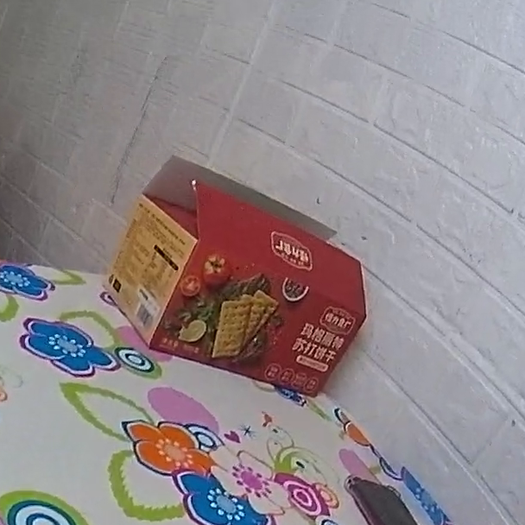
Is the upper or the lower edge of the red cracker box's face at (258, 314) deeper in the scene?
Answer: The lower edge.
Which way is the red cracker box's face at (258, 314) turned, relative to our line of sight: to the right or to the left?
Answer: To the right.
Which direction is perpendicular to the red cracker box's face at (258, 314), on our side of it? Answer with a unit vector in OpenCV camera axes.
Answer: x=0.50, y=0.41, z=-0.76
